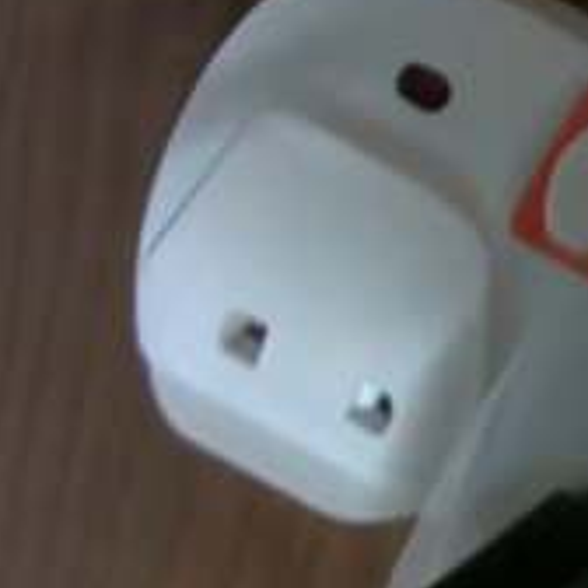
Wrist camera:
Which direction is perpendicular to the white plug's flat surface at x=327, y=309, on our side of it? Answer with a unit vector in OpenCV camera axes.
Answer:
(-0.60, 0.19, -0.78)
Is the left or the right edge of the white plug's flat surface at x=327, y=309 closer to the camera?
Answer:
The right edge
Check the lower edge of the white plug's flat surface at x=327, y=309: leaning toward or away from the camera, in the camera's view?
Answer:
Away
